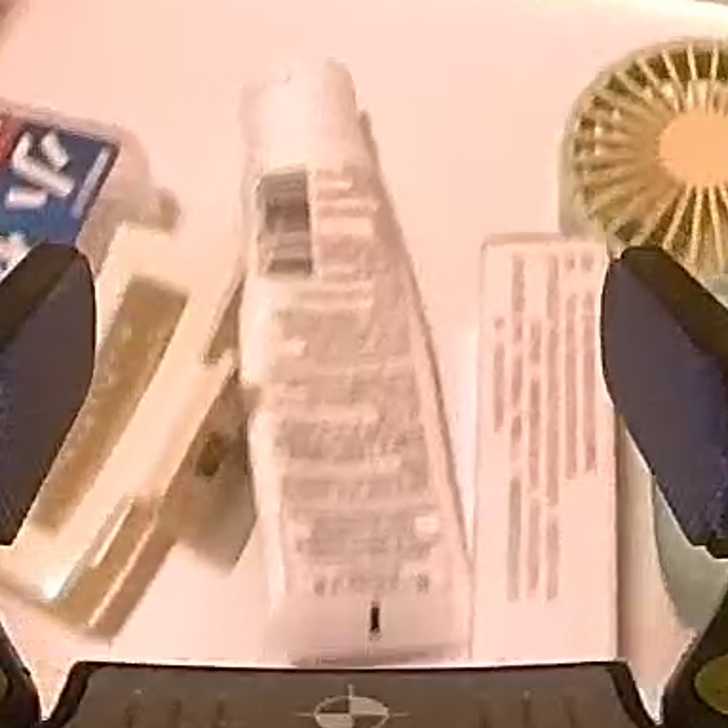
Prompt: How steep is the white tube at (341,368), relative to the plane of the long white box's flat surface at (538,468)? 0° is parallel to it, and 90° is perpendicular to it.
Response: 9 degrees.

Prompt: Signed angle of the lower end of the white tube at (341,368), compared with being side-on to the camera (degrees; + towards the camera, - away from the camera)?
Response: 19

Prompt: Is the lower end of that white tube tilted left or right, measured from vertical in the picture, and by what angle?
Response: Right by 10 degrees.

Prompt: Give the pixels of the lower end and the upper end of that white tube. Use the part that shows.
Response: (393,668) and (291,67)

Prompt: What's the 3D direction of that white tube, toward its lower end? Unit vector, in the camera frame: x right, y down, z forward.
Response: (0.16, 0.94, -0.30)

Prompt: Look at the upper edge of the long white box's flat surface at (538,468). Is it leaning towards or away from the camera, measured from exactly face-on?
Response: Away.

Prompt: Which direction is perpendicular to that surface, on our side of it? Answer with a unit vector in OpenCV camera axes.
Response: (-0.12, -0.43, -0.90)

